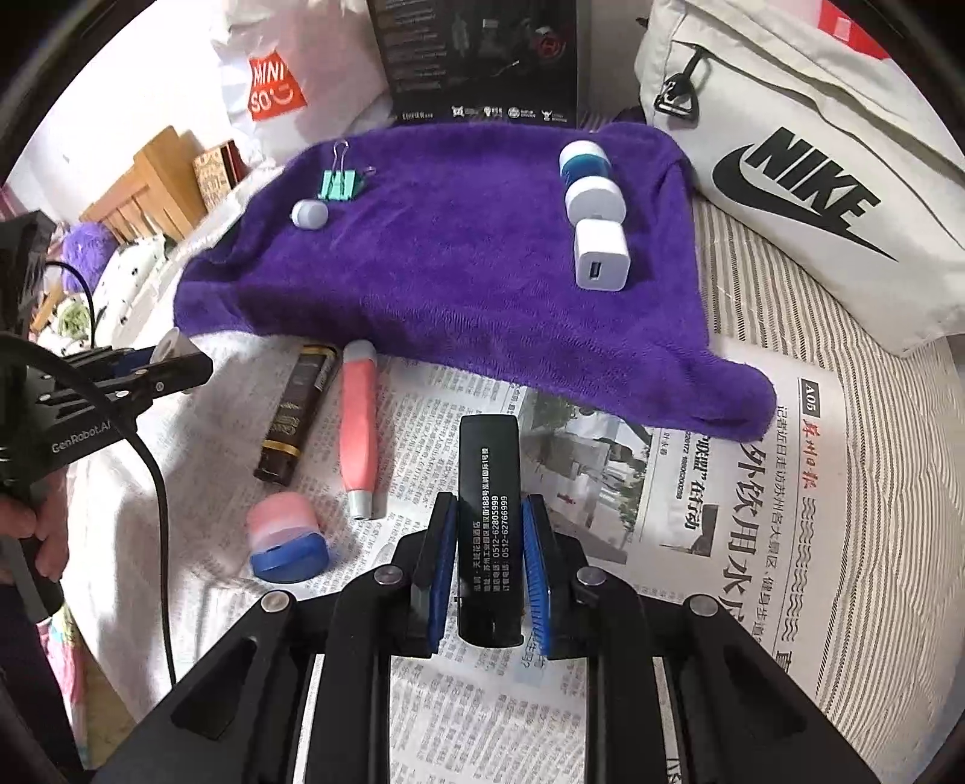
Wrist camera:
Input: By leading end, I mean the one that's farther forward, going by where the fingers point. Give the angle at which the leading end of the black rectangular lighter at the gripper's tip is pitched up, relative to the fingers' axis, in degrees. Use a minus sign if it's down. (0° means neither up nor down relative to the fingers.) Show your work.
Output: Ends: upper (x=490, y=414); lower (x=491, y=648)
Axis, lower to upper (right, down, forward): (0.00, -0.89, 0.46)
Fingers: (0.02, -0.21, 0.98)
Result: 50
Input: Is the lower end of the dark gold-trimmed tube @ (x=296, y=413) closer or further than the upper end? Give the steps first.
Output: Ends: lower (x=272, y=485); upper (x=324, y=342)
Axis, upper to lower (right, down, forward): (-0.16, 0.87, -0.48)
Result: Closer
